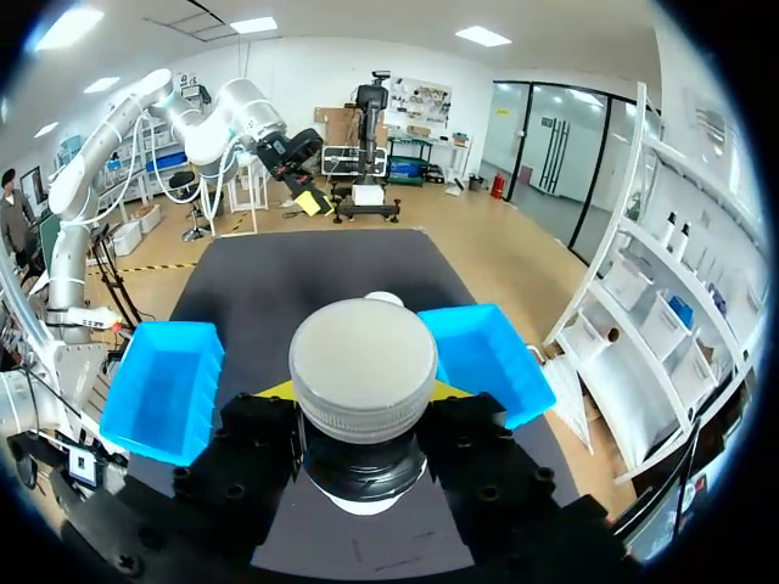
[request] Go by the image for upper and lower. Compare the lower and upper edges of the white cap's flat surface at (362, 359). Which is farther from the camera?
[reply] the upper edge
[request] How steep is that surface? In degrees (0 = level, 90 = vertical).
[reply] 8 degrees
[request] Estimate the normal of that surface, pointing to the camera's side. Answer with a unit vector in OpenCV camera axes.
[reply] x=0.11, y=-0.69, z=-0.72
